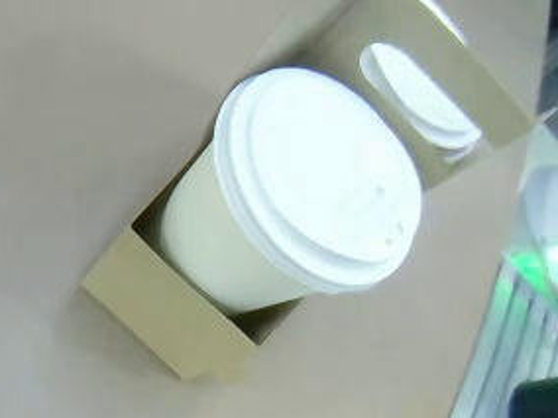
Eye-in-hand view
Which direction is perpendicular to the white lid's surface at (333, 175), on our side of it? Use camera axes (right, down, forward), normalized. [0.49, -0.34, -0.80]
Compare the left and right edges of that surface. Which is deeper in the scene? the right edge
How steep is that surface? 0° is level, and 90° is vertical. 2°
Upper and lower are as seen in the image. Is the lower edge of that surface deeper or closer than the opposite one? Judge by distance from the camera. closer
